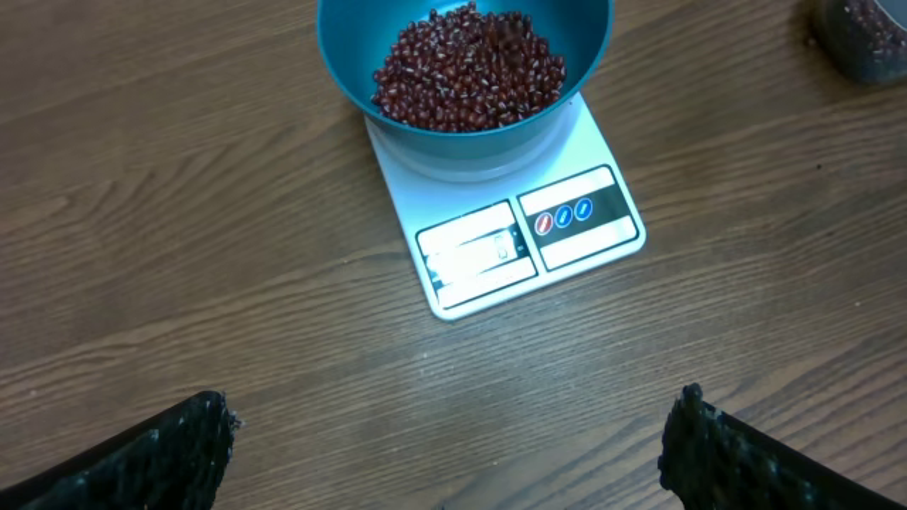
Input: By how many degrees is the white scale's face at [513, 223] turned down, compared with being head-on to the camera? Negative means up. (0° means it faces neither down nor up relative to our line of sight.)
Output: -14
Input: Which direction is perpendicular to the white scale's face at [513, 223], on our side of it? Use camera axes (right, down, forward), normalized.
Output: x=-0.02, y=-0.18, z=-0.98
